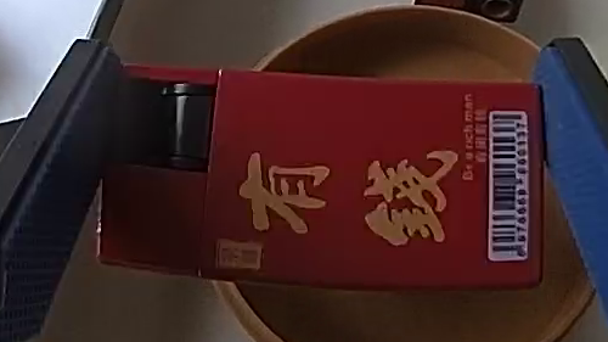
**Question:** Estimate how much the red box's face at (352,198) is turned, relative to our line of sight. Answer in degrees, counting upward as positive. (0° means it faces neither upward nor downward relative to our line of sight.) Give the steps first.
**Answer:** Normal (right, down, forward): (-0.01, -0.14, -0.99)
Result: 6

